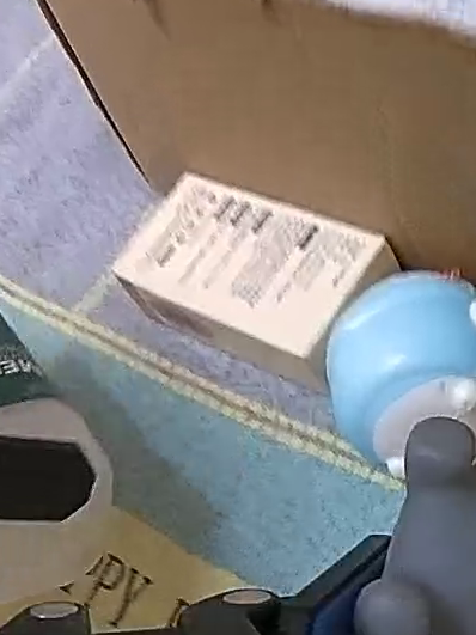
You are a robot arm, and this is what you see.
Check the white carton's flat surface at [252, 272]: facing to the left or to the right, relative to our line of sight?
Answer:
To the left.
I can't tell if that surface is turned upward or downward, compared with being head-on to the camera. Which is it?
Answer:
Upward.
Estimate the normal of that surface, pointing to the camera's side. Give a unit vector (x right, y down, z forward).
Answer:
[-0.39, -0.54, -0.75]
